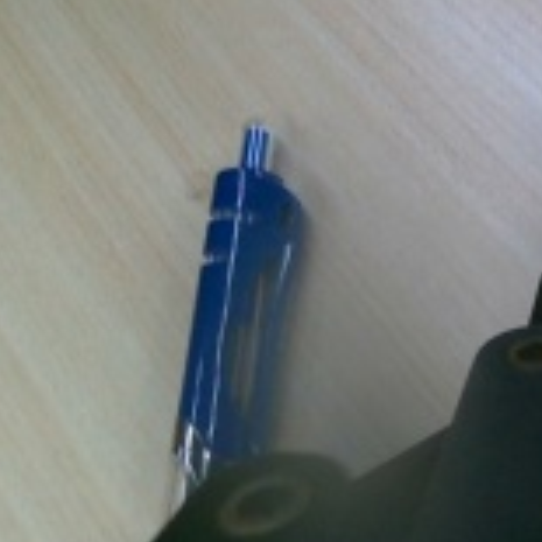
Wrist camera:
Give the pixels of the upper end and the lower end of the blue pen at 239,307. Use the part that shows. 264,127 and 213,503
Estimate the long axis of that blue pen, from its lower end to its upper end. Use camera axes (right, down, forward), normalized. [0.09, -0.98, 0.17]
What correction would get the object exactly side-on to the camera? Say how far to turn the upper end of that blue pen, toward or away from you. Turn it 8 degrees toward me.
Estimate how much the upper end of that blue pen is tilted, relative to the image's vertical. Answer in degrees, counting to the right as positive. 8
